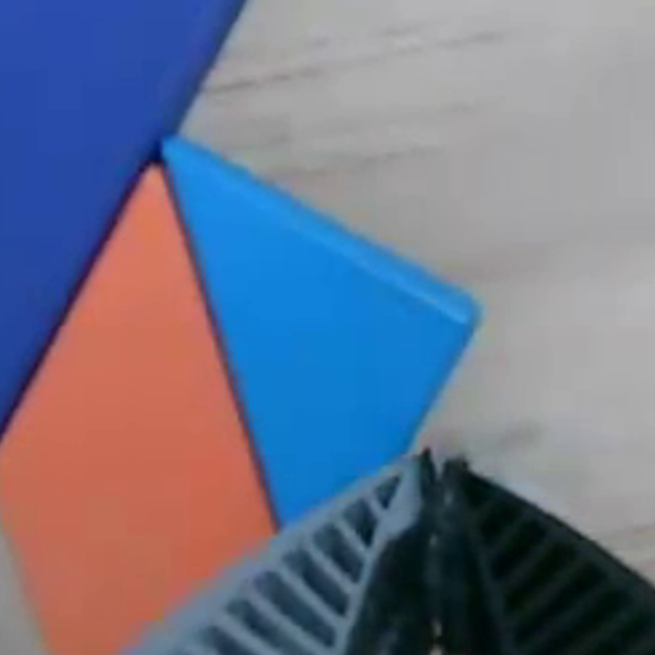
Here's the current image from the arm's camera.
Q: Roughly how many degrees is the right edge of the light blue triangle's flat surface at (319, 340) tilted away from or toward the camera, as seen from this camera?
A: Toward the camera by 6 degrees.
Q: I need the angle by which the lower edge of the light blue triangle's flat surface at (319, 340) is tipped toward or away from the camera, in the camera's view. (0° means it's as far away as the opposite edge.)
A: Away from the camera by 16 degrees.
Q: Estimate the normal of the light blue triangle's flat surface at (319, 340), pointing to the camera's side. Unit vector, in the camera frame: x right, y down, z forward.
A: (-0.10, 0.27, -0.96)
